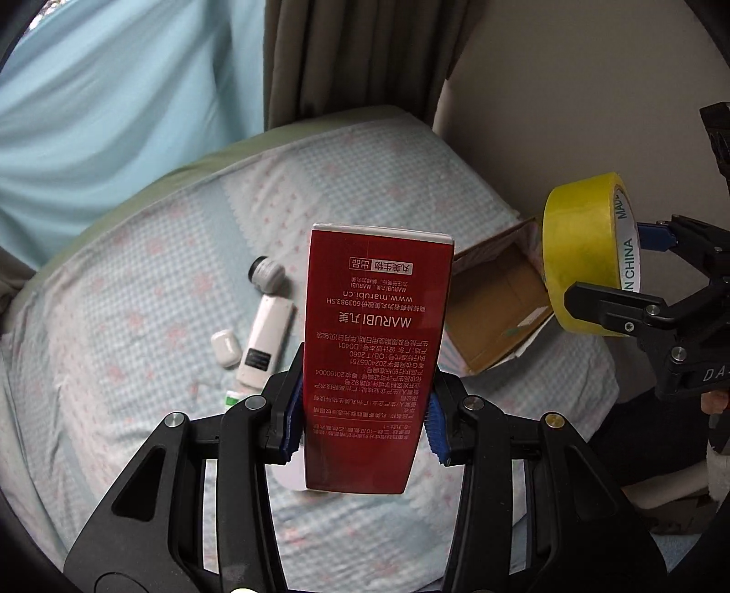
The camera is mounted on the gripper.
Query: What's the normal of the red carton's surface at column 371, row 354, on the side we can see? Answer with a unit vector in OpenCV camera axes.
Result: x=0.01, y=0.15, z=-0.99
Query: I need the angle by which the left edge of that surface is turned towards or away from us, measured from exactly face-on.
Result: 2 degrees towards us
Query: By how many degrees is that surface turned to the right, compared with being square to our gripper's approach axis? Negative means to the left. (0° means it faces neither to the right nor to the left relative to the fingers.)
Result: 0
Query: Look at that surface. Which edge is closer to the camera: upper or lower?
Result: the upper edge
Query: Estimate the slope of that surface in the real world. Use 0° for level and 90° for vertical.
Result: 31 degrees
